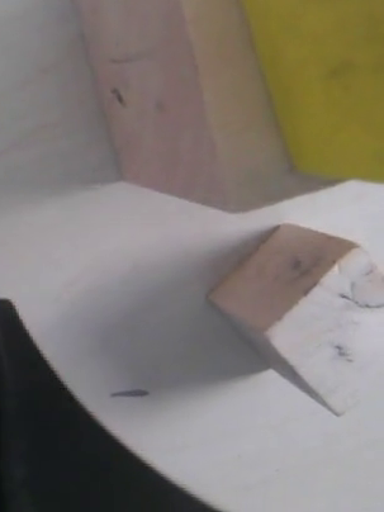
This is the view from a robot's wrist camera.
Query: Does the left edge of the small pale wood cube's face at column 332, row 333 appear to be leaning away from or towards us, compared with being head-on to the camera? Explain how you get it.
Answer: Normal (right, down, forward): (0.39, 0.20, -0.90)
Result: Towards.
